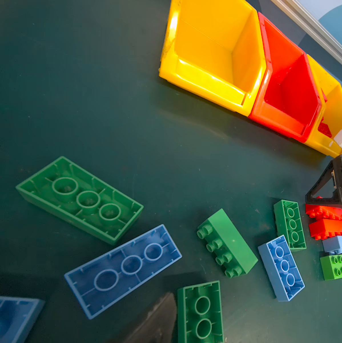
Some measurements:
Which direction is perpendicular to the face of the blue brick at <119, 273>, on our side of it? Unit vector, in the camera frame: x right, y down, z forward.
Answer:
(0.22, -0.57, -0.79)
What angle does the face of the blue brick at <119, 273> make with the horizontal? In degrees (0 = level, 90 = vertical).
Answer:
8 degrees.
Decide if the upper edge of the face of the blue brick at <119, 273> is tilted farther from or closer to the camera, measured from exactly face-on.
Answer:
Farther from the camera.
